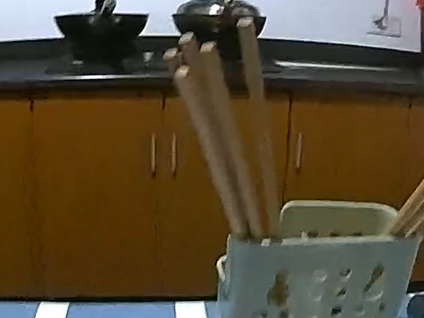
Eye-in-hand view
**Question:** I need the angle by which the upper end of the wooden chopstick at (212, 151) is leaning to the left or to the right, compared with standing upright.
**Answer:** 19° to the left

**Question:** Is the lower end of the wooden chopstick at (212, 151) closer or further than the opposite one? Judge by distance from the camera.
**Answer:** further

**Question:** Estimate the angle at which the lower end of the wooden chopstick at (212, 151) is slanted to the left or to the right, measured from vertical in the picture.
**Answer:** 19° to the right

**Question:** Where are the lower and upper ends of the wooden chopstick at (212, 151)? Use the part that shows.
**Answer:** (241, 238) and (182, 66)

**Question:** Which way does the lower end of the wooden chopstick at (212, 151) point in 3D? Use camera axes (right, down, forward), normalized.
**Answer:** [0.27, 0.80, 0.54]

